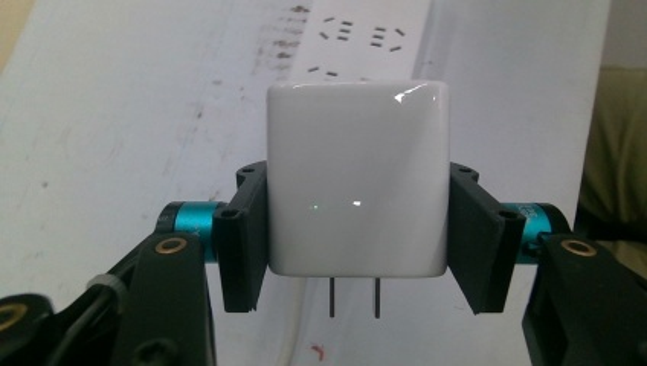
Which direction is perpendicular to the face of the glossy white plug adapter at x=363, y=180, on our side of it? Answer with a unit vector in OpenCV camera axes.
x=-0.06, y=0.12, z=-0.99
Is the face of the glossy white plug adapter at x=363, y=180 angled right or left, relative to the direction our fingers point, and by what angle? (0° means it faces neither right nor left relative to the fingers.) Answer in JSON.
{"direction": "left", "degrees": 3}
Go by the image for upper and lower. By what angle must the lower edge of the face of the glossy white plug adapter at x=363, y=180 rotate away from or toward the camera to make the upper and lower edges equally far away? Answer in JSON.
{"turn": "toward", "degrees": 6}
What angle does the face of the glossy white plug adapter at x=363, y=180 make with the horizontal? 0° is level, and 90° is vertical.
19°.
